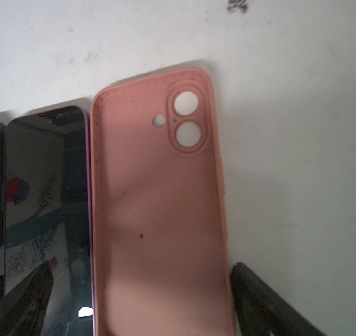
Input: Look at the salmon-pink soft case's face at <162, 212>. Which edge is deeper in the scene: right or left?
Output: The left edge
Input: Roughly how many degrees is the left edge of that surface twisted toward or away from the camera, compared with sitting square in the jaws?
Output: Away from the camera by 16°
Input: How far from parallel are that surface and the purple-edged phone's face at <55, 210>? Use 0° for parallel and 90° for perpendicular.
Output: 1°
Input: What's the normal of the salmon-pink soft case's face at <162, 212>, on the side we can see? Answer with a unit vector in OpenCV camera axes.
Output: [-0.09, -0.08, -0.99]
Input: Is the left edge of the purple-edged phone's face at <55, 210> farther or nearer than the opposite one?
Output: Farther
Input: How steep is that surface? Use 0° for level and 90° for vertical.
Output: 1°
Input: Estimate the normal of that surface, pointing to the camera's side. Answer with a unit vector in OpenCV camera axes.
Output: [-0.08, -0.08, -0.99]
